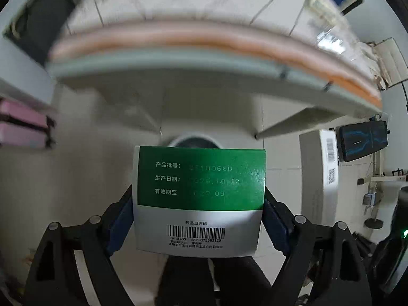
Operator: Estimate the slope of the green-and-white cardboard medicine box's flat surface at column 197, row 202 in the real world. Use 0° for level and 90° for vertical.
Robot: 6 degrees
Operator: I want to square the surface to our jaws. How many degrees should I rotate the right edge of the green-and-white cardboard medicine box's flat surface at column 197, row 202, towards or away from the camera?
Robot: Turn it away from the camera by 2 degrees
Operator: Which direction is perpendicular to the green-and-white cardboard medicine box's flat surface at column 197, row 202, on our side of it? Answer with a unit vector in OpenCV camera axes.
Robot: [0.01, -0.06, -1.00]
